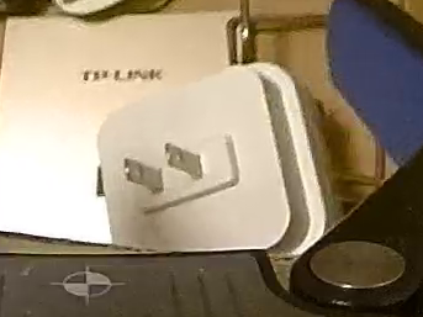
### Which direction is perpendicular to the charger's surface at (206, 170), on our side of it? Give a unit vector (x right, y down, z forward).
[-0.29, -0.27, -0.92]

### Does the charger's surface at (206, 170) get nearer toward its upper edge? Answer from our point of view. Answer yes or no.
no

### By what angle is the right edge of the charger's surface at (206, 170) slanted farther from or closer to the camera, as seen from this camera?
18 degrees closer

